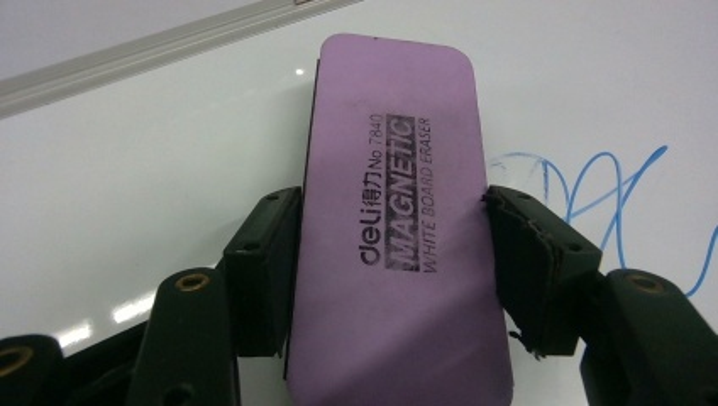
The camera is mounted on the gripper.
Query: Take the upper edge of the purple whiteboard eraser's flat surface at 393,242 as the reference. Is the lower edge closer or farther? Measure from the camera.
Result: closer
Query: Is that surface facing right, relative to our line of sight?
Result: yes
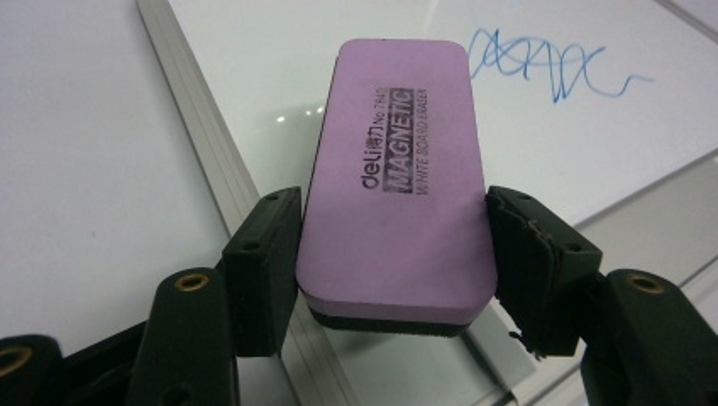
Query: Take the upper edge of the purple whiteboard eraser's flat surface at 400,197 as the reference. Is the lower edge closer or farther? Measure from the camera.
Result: closer
